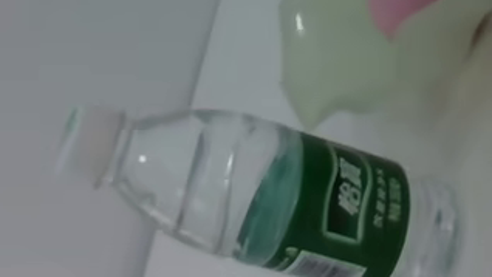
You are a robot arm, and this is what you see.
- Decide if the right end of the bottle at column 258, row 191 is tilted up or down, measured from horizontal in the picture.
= down
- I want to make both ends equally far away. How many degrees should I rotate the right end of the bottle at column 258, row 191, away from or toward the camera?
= turn it 9 degrees toward the camera
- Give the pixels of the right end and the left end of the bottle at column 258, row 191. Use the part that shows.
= column 456, row 246 and column 62, row 139
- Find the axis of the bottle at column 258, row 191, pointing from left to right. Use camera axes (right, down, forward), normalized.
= (0.96, 0.26, 0.12)
